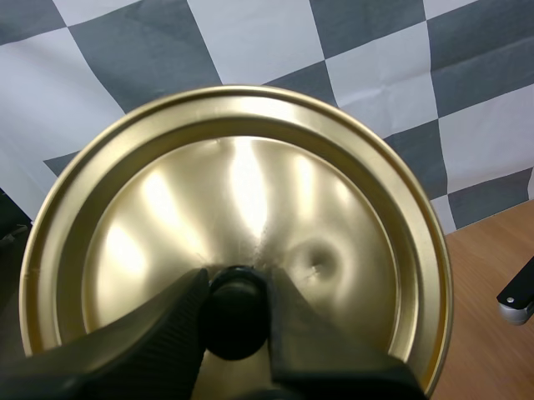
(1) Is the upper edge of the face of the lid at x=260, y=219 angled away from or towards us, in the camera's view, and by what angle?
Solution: 0 degrees
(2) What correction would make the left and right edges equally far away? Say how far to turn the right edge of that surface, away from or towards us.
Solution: Turn it away from us by 3 degrees
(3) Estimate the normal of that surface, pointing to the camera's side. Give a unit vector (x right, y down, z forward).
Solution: (-0.03, -0.07, -1.00)
